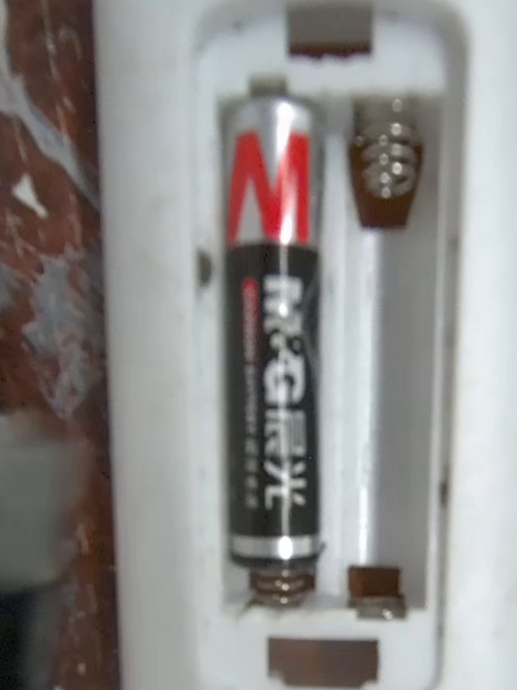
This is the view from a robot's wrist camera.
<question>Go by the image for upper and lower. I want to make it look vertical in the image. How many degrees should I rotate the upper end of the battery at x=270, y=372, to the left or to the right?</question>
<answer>Turn it right by 1 degree</answer>
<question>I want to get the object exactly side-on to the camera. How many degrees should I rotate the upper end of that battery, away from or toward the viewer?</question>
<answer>Turn it toward the viewer by 7 degrees</answer>
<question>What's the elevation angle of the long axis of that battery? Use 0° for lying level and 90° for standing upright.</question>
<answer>0 degrees</answer>
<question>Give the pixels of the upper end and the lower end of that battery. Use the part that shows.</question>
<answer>x=266, y=93 and x=273, y=605</answer>
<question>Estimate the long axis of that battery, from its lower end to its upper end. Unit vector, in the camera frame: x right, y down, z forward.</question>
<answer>(0.00, -0.99, 0.14)</answer>
